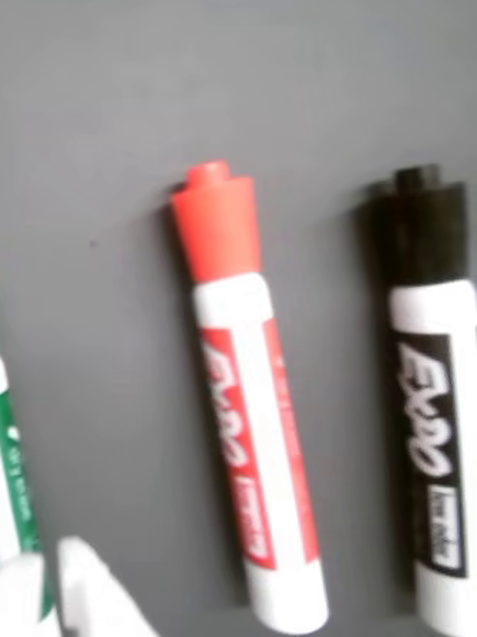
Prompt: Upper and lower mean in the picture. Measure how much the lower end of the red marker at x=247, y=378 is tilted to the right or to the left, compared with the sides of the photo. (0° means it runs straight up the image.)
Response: 9° right

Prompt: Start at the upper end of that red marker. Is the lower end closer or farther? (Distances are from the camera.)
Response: Farther

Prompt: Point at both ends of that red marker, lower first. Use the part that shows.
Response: x=287, y=633 and x=212, y=161

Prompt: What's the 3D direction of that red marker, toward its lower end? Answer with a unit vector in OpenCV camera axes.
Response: x=0.14, y=0.96, z=0.23

